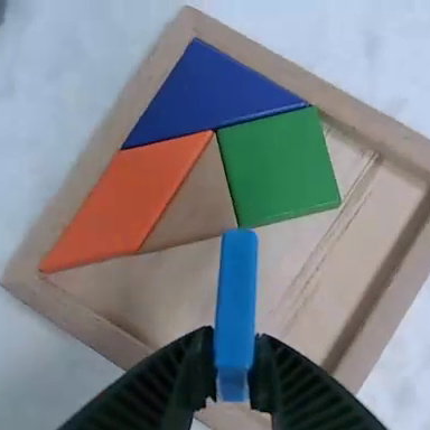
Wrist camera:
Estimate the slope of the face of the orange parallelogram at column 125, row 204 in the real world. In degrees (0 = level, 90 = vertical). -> 1 deg.
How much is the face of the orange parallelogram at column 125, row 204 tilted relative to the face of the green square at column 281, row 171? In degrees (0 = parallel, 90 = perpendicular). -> 1 deg.
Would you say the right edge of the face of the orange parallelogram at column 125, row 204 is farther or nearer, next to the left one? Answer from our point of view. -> Nearer.
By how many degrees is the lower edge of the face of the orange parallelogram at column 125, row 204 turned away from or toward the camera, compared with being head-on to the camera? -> 14 deg toward.
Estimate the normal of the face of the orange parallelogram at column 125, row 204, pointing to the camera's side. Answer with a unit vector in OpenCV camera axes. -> [-0.12, -0.22, -0.97]
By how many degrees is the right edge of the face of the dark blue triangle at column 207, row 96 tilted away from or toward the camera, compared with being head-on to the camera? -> 10 deg toward.
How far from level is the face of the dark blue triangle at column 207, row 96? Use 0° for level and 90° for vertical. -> 2 deg.
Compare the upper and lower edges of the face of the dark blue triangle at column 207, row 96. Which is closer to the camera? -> Lower.
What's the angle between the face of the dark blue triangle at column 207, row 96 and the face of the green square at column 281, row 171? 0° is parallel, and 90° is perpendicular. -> 3 deg.
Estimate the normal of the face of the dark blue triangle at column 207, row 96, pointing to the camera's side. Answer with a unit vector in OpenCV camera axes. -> [-0.14, -0.24, -0.96]
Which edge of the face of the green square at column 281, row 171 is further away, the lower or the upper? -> Upper.
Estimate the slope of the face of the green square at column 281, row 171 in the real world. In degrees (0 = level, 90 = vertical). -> 2 deg.
